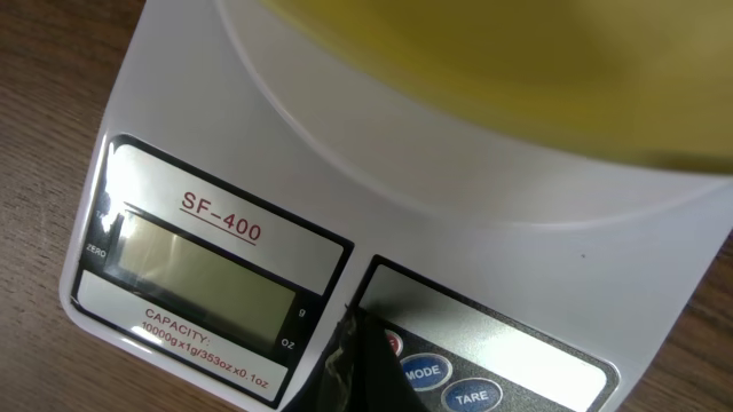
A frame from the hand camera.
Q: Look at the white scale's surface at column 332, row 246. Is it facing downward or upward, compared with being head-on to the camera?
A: Down.
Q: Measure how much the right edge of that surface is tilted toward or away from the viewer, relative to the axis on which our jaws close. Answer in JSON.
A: {"direction": "toward", "degrees": 7}
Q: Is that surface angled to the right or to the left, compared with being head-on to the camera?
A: Left.
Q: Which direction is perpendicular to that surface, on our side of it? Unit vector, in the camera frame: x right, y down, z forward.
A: [-0.12, 0.17, -0.98]
